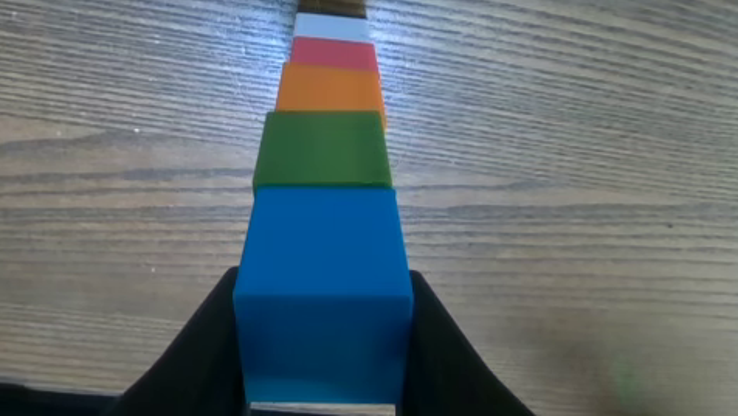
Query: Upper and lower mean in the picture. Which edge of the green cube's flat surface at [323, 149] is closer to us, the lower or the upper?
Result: Lower.
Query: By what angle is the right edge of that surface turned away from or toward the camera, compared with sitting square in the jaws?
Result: 2 deg away.
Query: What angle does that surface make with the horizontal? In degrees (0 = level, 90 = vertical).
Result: 87 deg.
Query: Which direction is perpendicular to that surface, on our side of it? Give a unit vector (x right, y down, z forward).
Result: [0.04, -0.73, -0.68]
